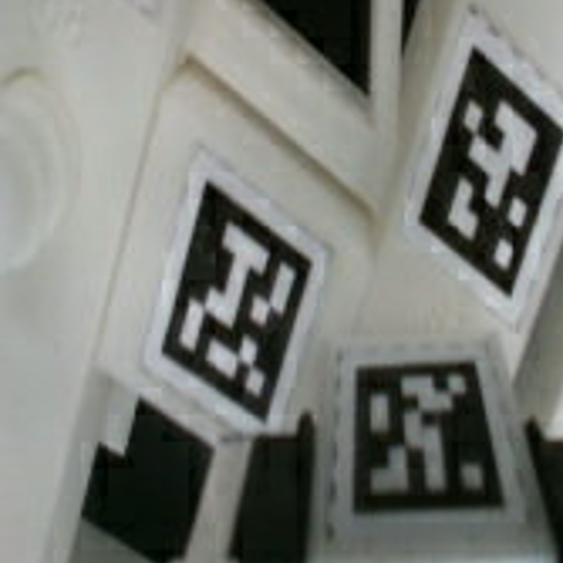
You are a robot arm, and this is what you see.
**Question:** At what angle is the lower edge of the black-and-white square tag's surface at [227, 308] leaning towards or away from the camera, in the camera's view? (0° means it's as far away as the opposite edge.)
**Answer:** 24 degrees away from the camera

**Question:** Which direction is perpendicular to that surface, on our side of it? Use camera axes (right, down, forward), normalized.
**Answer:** x=-0.07, y=0.38, z=-0.92

